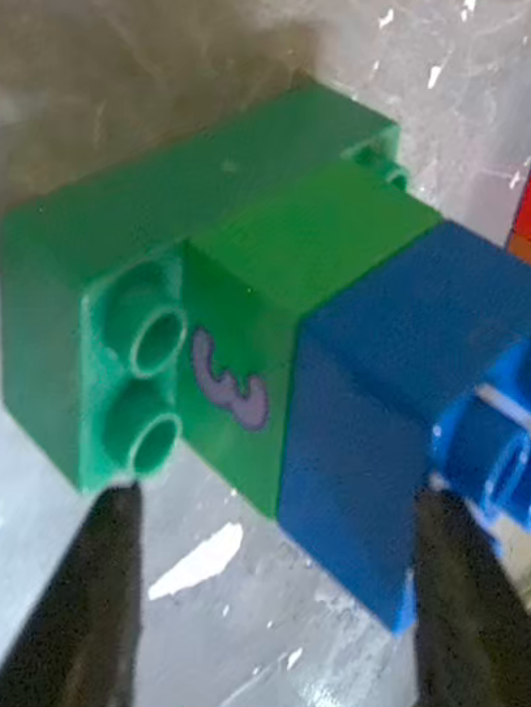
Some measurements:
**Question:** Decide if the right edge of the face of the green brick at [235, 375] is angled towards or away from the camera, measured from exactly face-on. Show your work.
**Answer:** Normal (right, down, forward): (-0.63, 0.48, -0.61)
Result: Towards the camera

